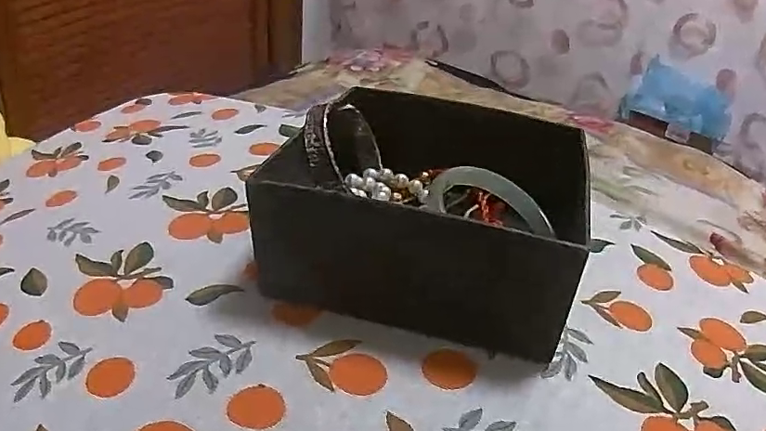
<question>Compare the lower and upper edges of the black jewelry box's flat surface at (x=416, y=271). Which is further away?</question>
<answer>lower</answer>
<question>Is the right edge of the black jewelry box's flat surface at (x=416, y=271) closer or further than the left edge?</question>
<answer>closer</answer>
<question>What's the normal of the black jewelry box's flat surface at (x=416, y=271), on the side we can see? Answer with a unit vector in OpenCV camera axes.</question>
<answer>[-0.28, 0.48, -0.83]</answer>
